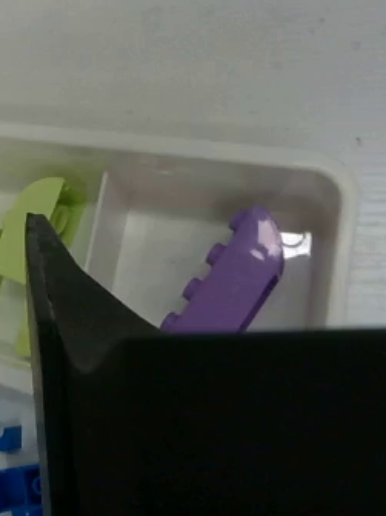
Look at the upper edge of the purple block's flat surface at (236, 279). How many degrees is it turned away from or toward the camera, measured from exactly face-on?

7 degrees away.

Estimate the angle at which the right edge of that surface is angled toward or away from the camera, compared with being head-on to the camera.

6 degrees toward.

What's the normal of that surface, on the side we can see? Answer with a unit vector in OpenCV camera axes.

[-0.16, -0.16, -0.97]

